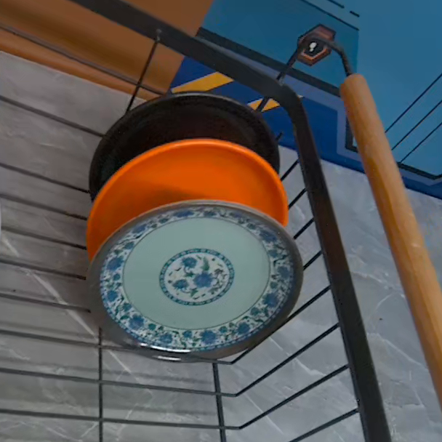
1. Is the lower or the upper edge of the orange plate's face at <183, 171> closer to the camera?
The upper edge.
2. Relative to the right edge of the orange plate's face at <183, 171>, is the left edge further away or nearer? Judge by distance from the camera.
Nearer.
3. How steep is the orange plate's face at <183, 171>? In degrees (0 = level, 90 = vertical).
68°.
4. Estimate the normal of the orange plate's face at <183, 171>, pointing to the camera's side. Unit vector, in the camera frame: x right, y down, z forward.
[0.25, 0.48, -0.84]
